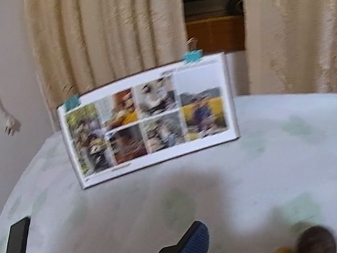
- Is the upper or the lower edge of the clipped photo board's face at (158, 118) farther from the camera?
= the lower edge
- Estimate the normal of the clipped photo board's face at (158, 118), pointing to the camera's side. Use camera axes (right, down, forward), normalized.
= [-0.05, 0.18, -0.98]
